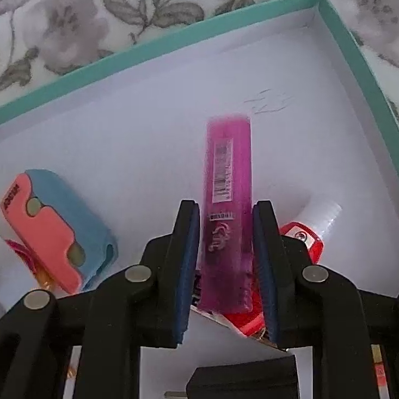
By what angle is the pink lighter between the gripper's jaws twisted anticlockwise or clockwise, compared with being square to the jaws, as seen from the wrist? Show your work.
Ends: upper (227,115); lower (224,312)
Axis, lower to upper (right, down, forward): [0.04, -0.99, 0.13]
Fingers: [0.06, -0.47, 0.88]
Result: 1° clockwise

